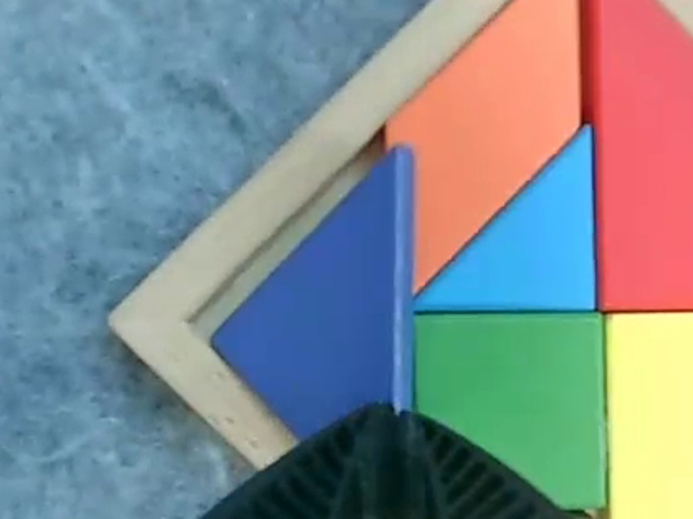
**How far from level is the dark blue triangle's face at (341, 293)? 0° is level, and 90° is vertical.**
30 deg

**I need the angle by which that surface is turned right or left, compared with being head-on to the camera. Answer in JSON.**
{"direction": "left", "degrees": 32}

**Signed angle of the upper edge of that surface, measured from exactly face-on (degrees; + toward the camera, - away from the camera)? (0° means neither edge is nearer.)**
-1

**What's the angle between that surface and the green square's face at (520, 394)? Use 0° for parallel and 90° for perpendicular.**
30 deg

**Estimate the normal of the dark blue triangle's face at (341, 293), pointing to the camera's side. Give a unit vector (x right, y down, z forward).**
(-0.52, -0.06, -0.85)

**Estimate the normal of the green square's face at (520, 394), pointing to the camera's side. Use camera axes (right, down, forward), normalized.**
(-0.03, -0.06, -1.00)

